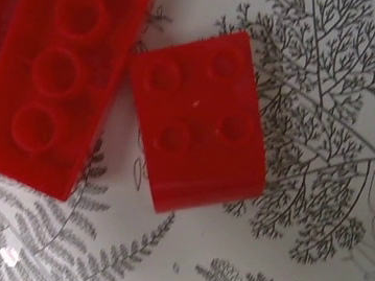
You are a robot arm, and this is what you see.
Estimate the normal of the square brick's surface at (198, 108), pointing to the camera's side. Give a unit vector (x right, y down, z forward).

[0.13, 0.11, -0.99]

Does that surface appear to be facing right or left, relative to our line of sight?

right

